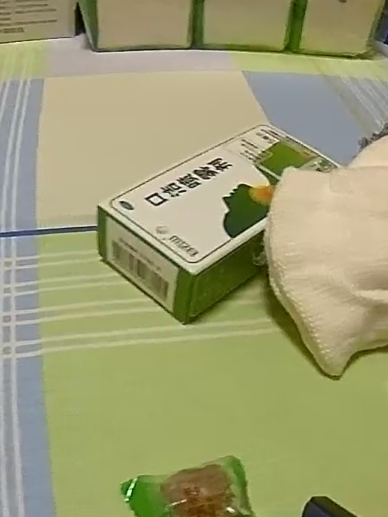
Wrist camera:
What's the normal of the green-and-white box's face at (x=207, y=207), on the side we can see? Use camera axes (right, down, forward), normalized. x=0.10, y=-0.71, z=-0.70
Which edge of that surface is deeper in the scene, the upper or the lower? The upper edge
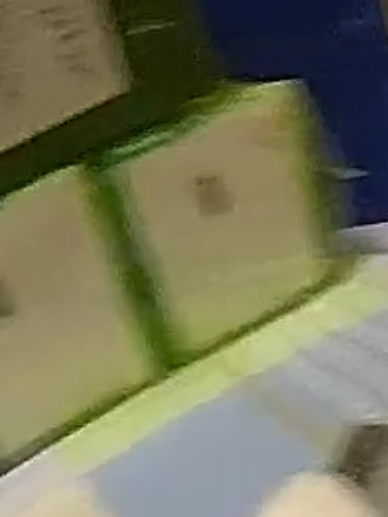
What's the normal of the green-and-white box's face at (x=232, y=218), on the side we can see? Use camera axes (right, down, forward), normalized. x=0.37, y=0.14, z=-0.92
